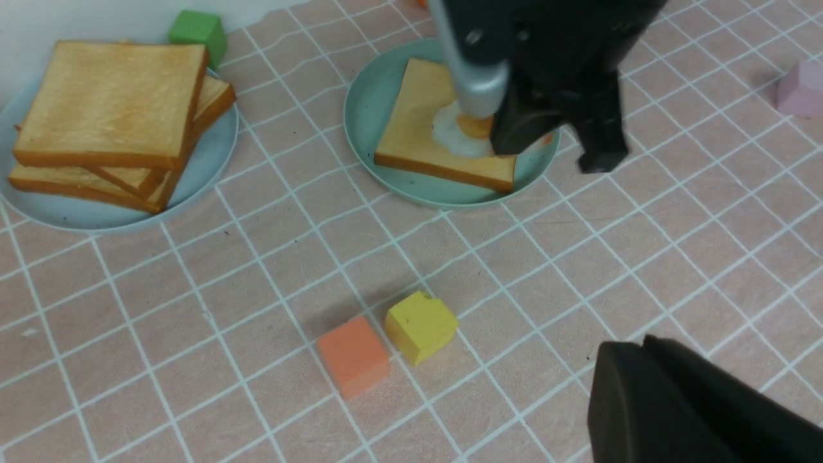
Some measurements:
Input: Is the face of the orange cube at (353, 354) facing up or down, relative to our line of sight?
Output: up
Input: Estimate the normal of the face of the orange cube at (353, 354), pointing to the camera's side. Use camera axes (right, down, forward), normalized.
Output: [0.05, -0.40, -0.92]
